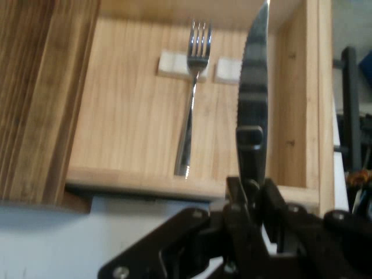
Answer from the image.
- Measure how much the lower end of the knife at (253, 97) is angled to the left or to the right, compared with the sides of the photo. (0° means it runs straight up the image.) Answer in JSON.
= {"direction": "left", "degrees": 2}
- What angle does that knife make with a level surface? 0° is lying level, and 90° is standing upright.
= 19°
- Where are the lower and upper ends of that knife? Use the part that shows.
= (250, 187) and (258, 0)
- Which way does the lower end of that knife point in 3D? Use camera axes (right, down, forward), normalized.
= (-0.03, 1.00, 0.04)
